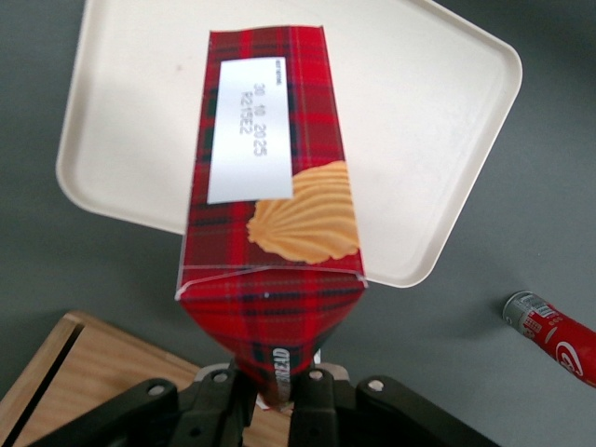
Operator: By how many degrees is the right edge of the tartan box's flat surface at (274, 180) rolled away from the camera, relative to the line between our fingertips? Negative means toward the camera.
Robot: -3
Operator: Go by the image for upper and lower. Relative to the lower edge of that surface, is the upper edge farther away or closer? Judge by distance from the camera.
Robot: farther away
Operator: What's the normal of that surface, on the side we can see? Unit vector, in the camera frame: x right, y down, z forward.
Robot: x=-0.06, y=-0.48, z=-0.87
